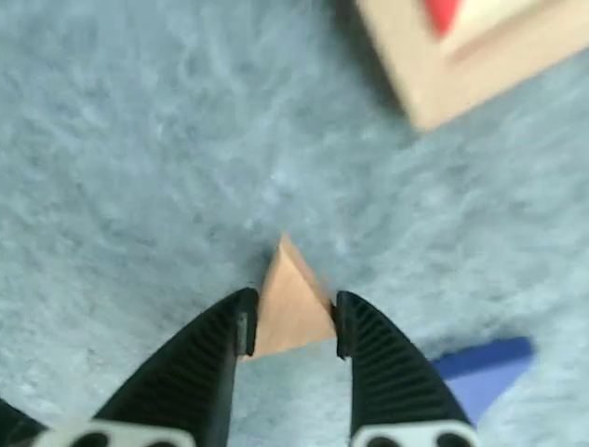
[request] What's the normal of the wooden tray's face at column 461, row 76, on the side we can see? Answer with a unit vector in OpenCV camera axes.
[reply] (-0.05, 0.56, -0.83)
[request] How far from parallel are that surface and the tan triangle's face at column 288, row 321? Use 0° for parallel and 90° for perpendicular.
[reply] 11 degrees
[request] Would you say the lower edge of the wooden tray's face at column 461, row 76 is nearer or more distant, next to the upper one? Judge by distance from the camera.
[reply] more distant
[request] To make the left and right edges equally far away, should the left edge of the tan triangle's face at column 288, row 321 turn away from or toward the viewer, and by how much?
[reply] turn it 9 degrees toward the viewer
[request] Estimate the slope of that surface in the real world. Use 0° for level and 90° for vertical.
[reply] 10 degrees
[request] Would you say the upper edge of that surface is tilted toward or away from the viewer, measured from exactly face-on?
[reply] toward
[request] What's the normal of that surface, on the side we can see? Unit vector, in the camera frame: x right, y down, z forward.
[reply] (-0.11, 0.39, -0.91)
